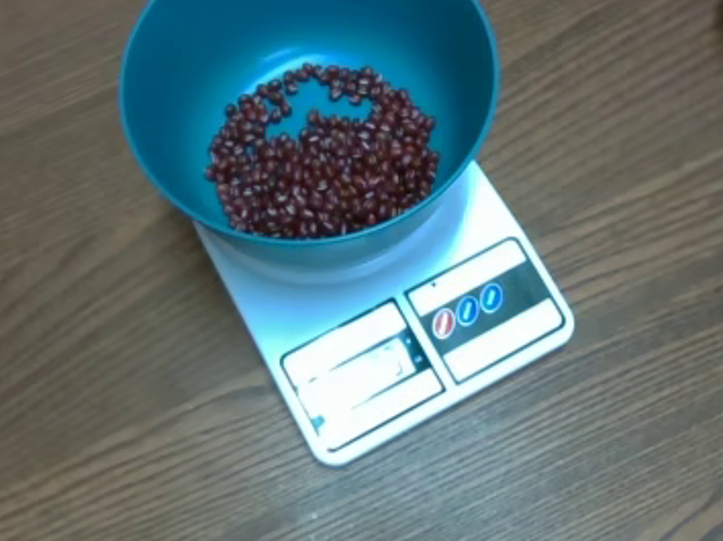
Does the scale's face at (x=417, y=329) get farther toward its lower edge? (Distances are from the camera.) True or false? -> False
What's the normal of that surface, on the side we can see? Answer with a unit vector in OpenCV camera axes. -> (0.02, -0.30, -0.95)
